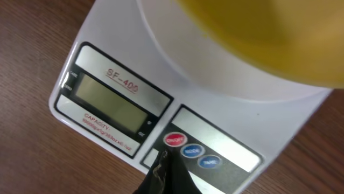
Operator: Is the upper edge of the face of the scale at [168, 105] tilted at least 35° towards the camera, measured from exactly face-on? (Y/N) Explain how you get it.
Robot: Normal (right, down, forward): [-0.10, 0.24, -0.97]
Result: N
